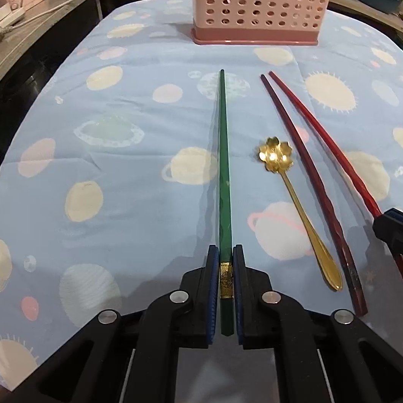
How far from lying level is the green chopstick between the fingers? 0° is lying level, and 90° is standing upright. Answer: 9 degrees
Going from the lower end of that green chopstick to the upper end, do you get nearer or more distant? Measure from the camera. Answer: more distant
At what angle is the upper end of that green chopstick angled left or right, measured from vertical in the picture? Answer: 1 degree left
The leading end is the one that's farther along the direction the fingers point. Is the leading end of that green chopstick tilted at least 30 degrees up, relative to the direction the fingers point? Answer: yep
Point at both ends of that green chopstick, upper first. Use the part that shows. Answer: <221, 69> and <228, 336>
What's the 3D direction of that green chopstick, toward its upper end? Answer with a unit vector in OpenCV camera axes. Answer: (0.03, -0.84, 0.54)
